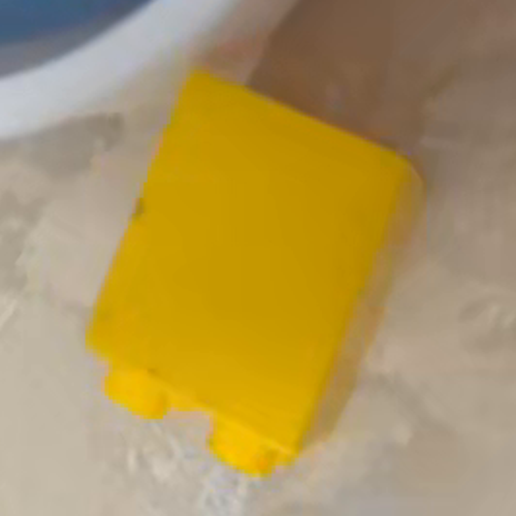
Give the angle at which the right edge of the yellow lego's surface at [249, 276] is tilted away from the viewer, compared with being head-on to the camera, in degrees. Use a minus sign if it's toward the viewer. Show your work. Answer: Normal (right, down, forward): (-0.20, -0.02, -0.98)
Result: -12
